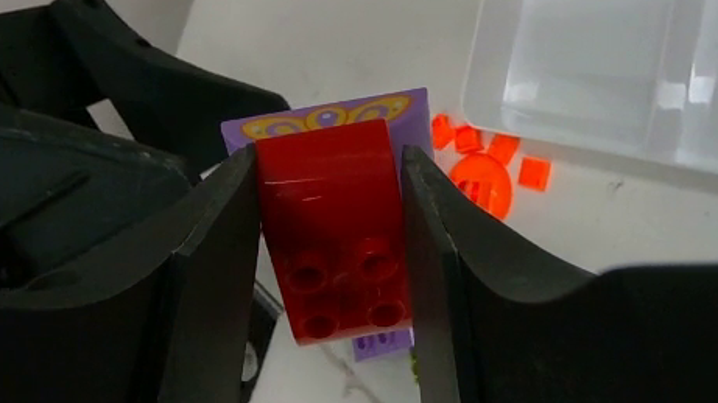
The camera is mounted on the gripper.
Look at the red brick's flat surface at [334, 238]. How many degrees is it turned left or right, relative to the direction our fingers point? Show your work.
Normal (right, down, forward): x=0.05, y=0.43, z=-0.90
Fingers: x=-0.01, y=-0.88, z=0.48
Result: Right by 3°.
